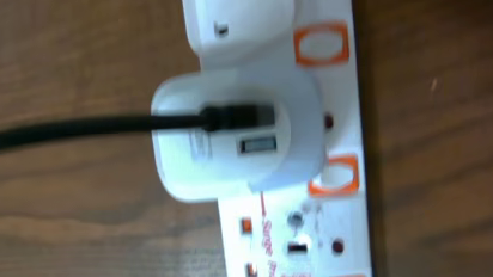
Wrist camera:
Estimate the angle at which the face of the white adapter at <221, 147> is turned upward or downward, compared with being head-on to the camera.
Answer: 7° down
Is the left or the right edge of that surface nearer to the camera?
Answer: Right
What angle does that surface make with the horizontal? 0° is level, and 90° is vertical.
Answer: 6°
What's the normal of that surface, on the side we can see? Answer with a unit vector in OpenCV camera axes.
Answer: (-0.30, 0.09, -0.95)
